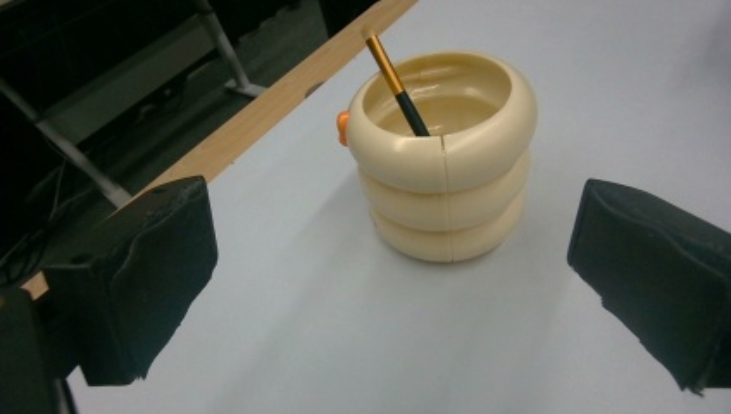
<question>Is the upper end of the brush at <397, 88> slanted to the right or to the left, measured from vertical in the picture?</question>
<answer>to the left</answer>
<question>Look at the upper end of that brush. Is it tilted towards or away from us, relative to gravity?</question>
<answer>away from us</answer>
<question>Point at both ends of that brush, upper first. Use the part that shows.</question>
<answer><369, 36> and <424, 137></answer>
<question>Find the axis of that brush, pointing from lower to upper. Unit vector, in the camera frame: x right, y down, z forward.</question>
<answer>x=-0.50, y=-0.84, z=-0.21</answer>
